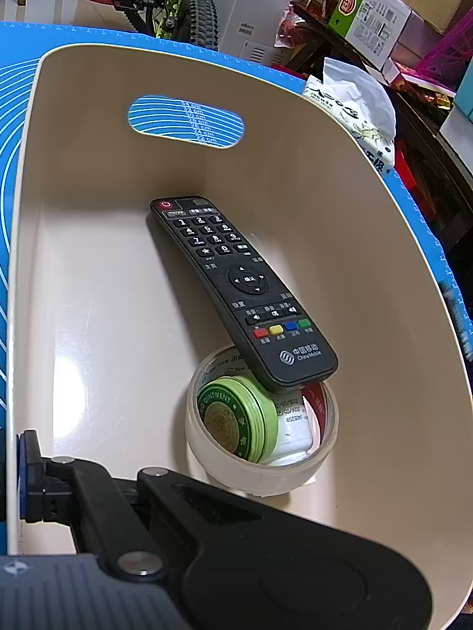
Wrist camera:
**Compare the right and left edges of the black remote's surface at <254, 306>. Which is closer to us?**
left

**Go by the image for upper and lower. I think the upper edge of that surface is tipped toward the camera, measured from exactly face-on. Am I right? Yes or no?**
no

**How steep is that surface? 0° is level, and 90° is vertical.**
14°

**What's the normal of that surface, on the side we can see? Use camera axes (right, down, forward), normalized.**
(0.27, -0.64, -0.71)

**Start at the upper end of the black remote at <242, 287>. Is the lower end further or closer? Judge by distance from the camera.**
closer

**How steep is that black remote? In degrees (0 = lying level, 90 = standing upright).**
12°

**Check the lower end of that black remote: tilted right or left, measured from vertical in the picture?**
right

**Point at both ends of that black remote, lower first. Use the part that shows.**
<311, 390> and <163, 190>

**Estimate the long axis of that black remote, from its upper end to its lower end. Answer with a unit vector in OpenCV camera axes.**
(0.51, 0.73, -0.46)

